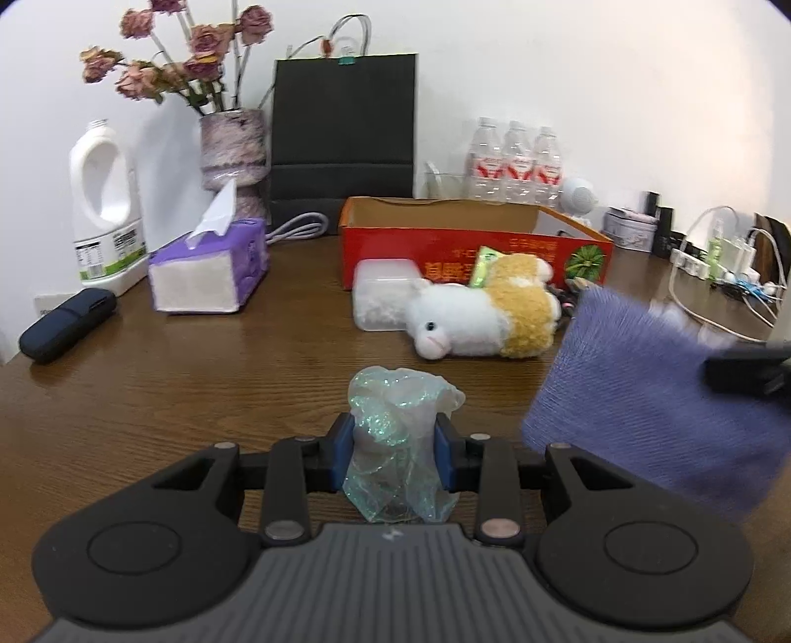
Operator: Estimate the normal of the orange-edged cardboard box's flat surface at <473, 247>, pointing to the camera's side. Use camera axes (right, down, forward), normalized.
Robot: (0.06, 0.48, -0.87)
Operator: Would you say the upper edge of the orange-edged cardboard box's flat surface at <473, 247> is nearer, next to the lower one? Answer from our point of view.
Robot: yes
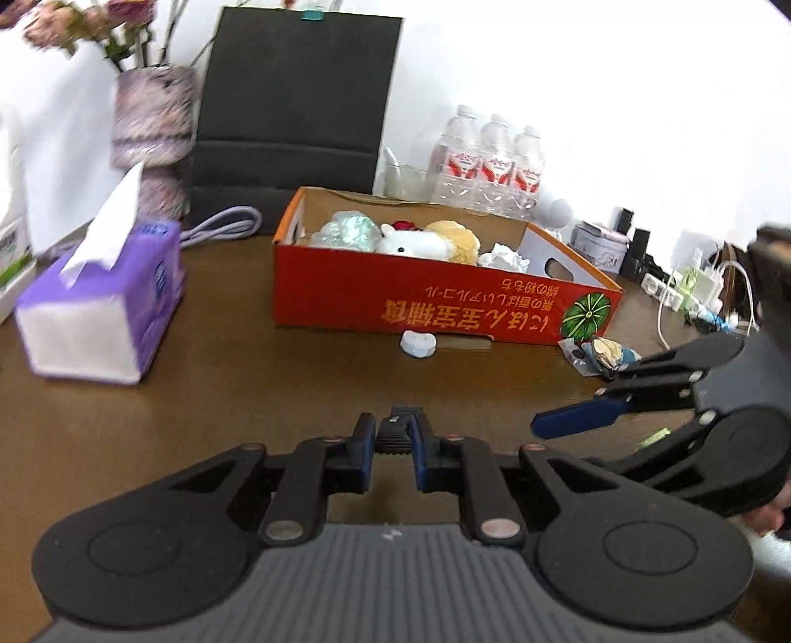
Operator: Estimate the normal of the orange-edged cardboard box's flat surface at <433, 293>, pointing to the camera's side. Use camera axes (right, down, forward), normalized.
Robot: (0.15, 0.57, -0.81)
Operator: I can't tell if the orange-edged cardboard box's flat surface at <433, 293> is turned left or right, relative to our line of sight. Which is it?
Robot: right
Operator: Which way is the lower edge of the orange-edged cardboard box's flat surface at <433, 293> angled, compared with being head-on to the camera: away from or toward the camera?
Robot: away
